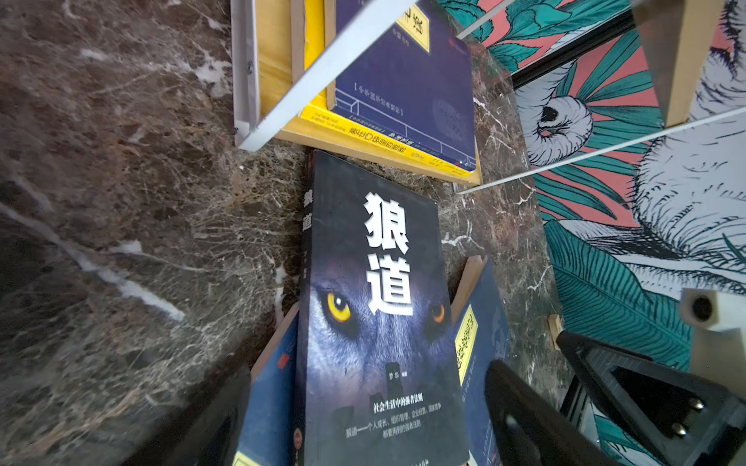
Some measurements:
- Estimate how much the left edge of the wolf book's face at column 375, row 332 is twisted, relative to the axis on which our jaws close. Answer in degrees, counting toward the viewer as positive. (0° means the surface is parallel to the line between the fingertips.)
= 39
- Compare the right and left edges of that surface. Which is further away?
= the right edge
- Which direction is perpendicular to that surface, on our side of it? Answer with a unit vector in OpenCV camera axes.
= x=0.66, y=-0.31, z=-0.68
